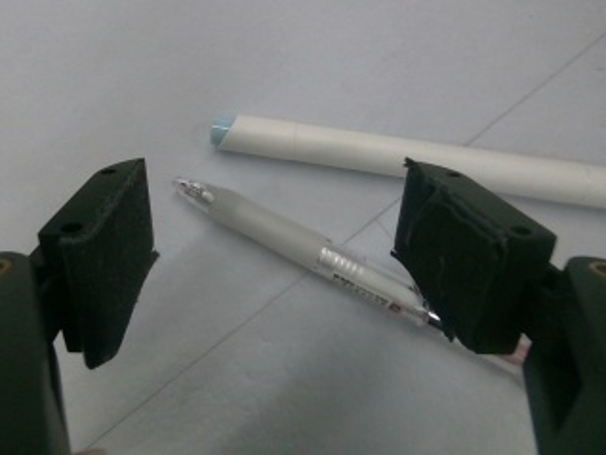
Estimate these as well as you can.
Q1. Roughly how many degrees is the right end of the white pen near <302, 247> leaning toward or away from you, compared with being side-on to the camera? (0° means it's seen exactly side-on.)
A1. toward by 3°

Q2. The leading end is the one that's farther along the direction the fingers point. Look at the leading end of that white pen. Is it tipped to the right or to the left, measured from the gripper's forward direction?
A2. left

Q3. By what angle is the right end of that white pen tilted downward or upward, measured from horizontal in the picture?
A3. down by 28°

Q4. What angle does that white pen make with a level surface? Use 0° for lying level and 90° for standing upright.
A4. 3°

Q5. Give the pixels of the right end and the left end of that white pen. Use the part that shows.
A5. <442, 320> and <175, 180>

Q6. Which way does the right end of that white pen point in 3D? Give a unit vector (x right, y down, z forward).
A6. (0.88, 0.46, -0.06)

